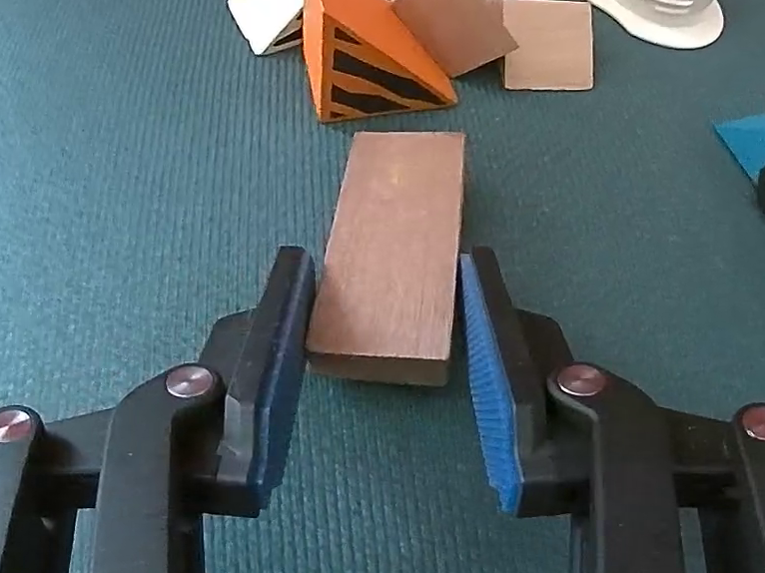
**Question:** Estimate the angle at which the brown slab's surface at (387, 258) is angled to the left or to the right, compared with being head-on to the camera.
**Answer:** to the left by 1 deg

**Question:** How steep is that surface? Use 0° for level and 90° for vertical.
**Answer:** 10 deg

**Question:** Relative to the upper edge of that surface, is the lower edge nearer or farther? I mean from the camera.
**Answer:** nearer

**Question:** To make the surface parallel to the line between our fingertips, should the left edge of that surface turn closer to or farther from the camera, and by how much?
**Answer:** turn it closer to the camera by 1 deg

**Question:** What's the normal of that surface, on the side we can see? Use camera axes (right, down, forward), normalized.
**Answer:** (-0.02, -0.54, -0.84)

